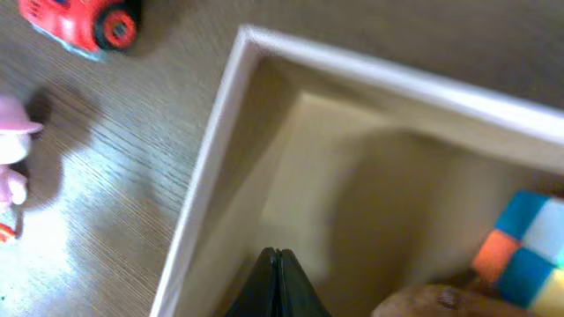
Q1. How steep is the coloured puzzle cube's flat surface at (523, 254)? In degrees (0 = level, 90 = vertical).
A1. 87 deg

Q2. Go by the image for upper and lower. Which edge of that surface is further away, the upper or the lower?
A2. Upper

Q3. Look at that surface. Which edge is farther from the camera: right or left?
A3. Left

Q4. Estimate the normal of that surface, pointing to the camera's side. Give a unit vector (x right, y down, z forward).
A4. [-0.94, -0.32, 0.15]

